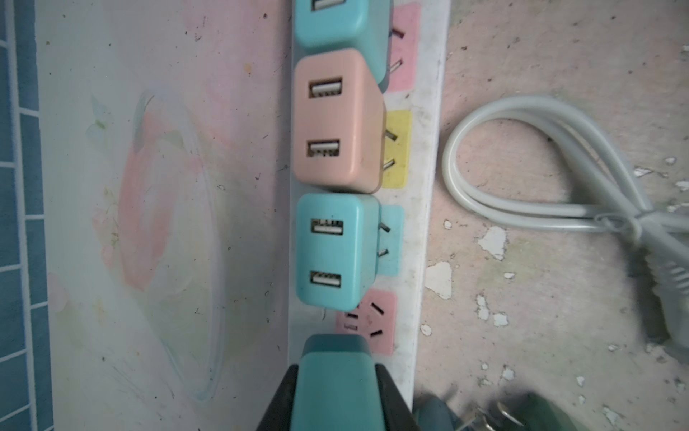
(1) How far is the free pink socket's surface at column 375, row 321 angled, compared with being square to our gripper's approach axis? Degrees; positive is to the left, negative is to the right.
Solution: 23
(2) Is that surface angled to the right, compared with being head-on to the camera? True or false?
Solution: false
